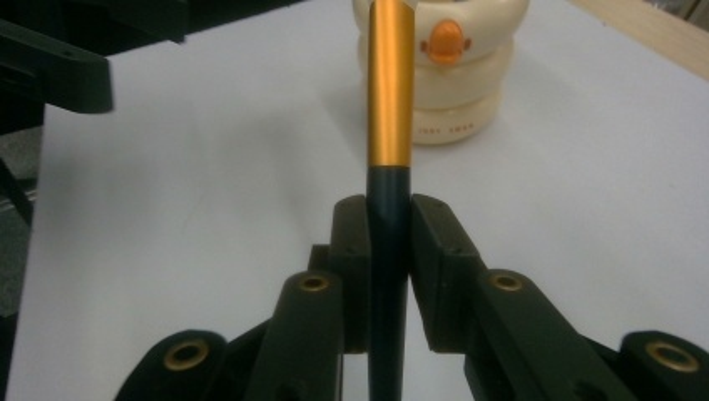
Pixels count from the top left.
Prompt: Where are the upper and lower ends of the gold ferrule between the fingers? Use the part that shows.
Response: column 394, row 0 and column 389, row 165

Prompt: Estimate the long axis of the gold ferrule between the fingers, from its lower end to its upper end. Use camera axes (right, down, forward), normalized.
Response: (0.03, -1.00, -0.04)

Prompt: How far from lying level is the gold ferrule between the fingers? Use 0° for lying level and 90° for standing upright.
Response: 37°

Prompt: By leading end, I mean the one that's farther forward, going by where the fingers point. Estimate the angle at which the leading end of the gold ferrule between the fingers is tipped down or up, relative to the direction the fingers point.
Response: 74° up

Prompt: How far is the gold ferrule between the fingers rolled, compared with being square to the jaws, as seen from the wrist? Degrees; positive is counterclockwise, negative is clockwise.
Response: -1

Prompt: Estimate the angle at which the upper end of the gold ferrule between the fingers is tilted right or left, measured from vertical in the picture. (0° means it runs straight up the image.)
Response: 2° right

